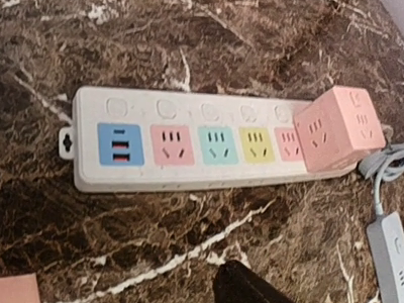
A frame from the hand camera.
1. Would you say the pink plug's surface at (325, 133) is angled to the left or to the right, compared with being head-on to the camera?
to the left
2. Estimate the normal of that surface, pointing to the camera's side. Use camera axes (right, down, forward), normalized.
(-0.87, 0.02, -0.50)
